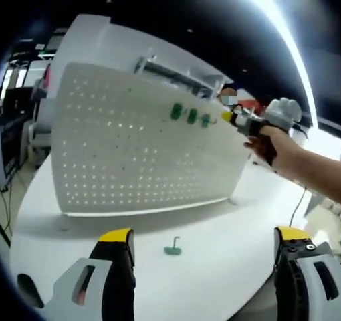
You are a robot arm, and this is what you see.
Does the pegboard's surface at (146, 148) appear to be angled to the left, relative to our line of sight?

no

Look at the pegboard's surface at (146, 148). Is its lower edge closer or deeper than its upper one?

deeper

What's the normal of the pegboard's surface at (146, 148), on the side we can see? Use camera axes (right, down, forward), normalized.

[0.44, 0.40, -0.81]

